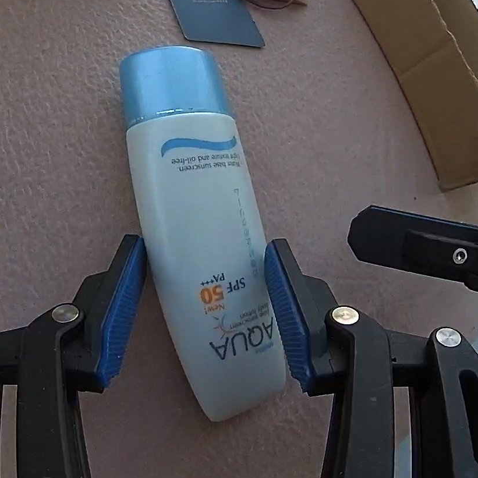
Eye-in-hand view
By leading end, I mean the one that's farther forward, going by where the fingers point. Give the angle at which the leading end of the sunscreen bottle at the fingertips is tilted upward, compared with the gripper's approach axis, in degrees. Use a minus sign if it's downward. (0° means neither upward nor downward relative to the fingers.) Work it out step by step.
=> Ends: upper (167, 45); lower (241, 417)
Axis, lower to upper (right, down, forward): (-0.20, -0.98, -0.06)
Fingers: (-0.10, -0.49, 0.87)
Result: 63
